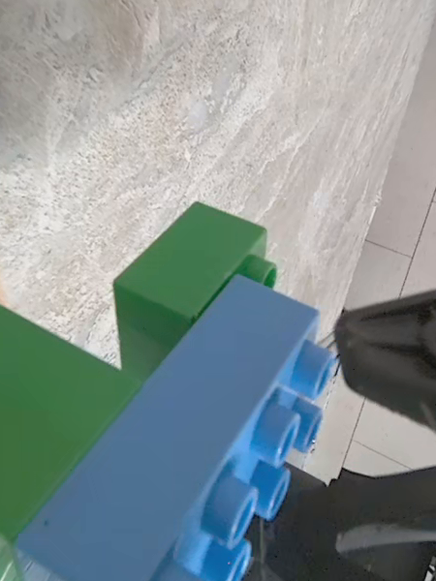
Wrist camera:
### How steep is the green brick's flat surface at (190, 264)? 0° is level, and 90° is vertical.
88°

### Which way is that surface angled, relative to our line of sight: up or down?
Up

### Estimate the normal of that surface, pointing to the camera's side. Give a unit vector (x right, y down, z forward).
[0.02, -0.66, -0.75]

